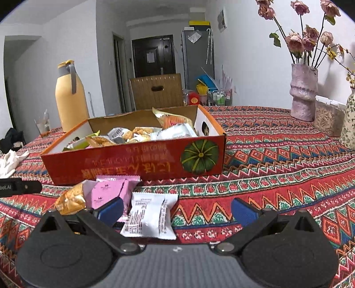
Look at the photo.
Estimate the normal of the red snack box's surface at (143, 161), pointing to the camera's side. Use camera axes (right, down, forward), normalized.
[0.06, 0.46, -0.89]

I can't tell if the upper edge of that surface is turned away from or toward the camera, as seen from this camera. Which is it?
toward the camera

